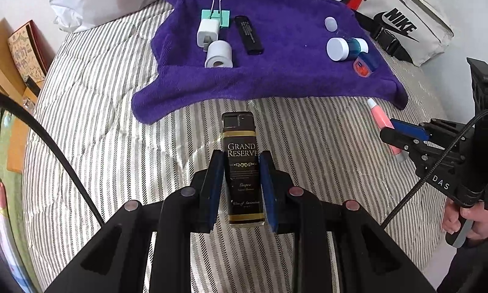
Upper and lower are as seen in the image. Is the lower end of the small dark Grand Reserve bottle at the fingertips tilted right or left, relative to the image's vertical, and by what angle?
4° right
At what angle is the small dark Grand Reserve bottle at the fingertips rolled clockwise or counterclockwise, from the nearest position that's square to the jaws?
5° counterclockwise
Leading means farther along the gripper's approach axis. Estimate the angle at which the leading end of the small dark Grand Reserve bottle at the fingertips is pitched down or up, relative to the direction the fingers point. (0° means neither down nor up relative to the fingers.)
48° up
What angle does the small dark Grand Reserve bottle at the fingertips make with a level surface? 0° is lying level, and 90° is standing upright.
4°
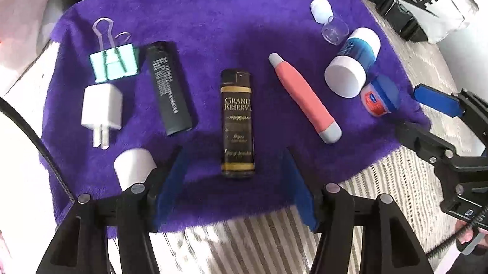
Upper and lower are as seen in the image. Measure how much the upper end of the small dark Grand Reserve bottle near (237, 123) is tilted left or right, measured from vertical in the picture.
0°
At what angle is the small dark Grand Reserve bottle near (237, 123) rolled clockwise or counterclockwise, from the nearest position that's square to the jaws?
0°
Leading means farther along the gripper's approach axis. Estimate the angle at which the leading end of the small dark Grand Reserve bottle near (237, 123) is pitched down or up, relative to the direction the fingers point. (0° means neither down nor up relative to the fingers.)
55° up
